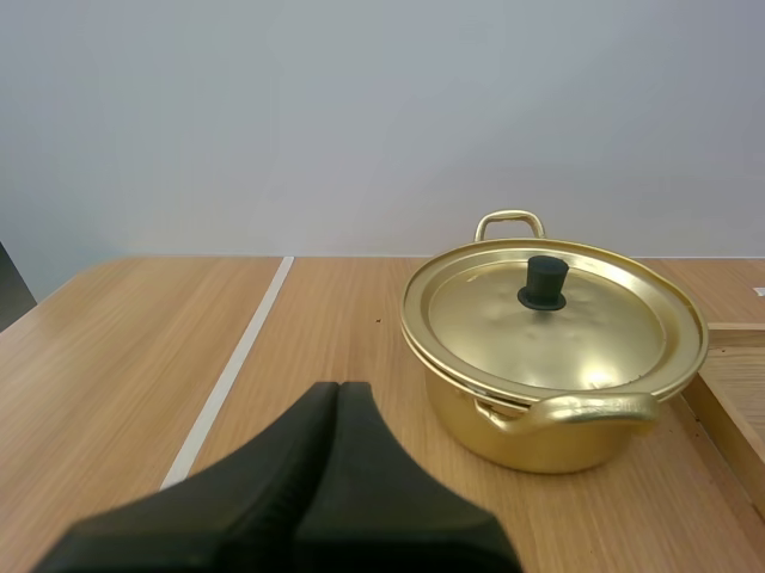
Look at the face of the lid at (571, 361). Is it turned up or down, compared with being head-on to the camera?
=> Up
